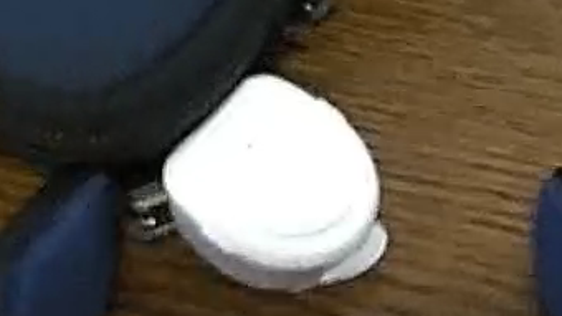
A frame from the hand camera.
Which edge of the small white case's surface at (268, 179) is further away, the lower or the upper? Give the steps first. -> Normal (right, down, forward): x=0.01, y=-0.57, z=-0.82
Result: The upper edge.
